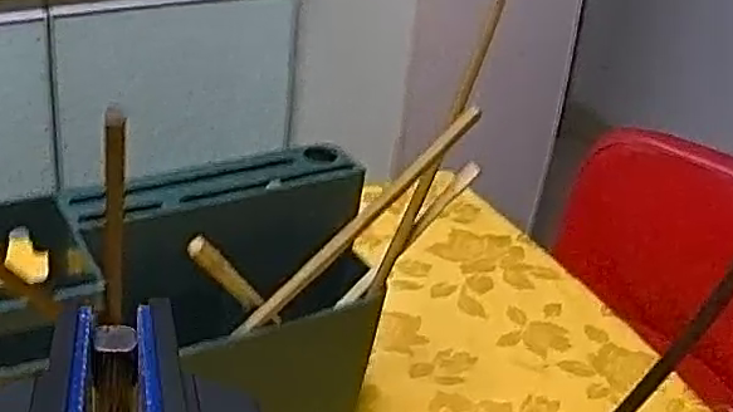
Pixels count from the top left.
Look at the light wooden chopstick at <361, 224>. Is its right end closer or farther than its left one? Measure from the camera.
Closer.

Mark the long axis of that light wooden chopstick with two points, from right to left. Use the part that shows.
<477, 110> and <240, 334>

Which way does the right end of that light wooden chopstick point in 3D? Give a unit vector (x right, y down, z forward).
[0.71, -0.67, -0.21]

